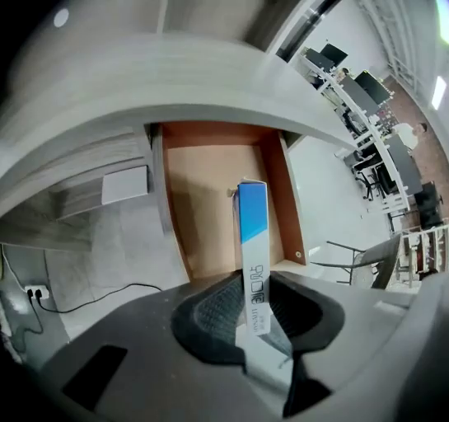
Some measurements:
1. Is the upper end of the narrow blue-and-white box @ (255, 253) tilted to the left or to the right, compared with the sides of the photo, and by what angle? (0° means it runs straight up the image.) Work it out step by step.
Ends: upper (251, 179); lower (259, 335)
Result: 3° to the left.
